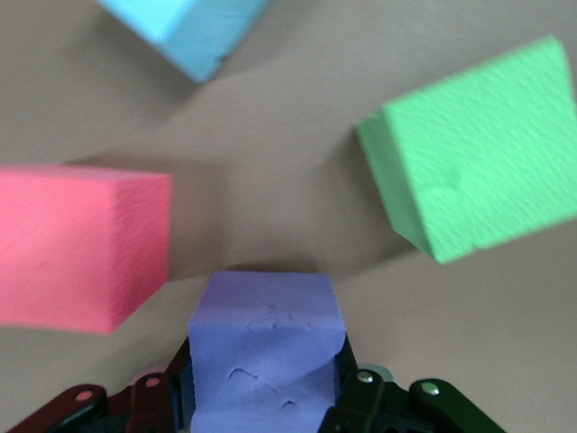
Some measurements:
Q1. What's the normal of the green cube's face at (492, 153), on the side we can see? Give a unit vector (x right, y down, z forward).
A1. [-0.05, 0.14, -0.99]

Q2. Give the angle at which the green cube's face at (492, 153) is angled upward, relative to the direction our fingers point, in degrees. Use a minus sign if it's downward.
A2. -2

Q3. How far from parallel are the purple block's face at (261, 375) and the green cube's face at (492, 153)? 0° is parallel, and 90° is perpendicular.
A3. 6°

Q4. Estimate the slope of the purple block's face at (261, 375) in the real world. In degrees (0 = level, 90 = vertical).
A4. 4°

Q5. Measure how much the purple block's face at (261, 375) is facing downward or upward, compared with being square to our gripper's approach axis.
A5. downward by 5°

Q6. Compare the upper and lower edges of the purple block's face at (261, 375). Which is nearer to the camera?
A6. the upper edge

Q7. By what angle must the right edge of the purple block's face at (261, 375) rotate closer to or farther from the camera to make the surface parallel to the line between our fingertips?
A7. turn it closer to the camera by 2°

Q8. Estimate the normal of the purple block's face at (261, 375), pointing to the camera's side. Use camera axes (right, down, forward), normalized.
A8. [0.04, 0.20, -0.98]

